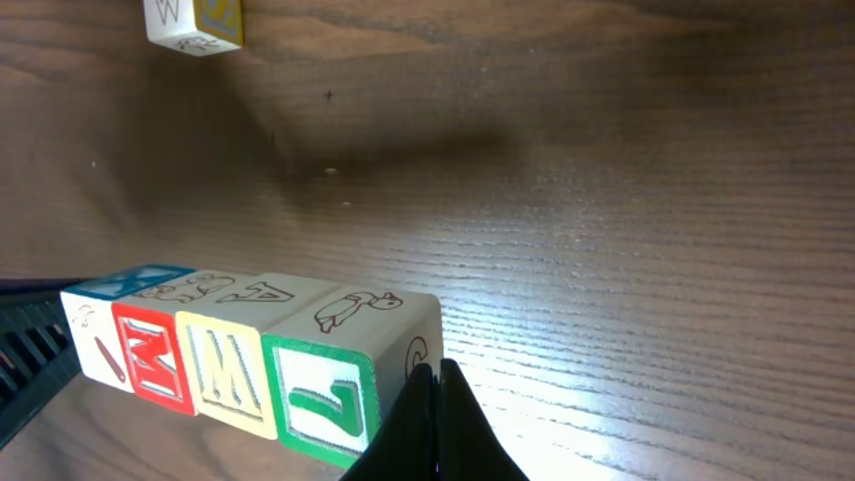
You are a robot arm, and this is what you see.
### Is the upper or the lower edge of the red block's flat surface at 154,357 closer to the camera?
Upper

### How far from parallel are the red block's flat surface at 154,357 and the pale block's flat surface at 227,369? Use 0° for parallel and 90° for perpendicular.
1°

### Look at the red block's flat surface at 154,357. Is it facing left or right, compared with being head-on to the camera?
Left

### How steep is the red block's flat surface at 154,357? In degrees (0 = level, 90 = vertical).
7°

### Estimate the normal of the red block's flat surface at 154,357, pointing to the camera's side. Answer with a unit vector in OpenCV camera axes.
x=-0.44, y=0.19, z=-0.88

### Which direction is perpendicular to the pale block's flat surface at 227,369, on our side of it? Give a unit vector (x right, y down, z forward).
x=-0.44, y=0.17, z=-0.88

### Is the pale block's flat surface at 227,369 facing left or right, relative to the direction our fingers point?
Left

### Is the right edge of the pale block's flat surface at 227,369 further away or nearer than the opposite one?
Nearer

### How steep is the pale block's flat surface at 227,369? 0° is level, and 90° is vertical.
7°

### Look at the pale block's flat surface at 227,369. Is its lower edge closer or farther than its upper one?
Farther

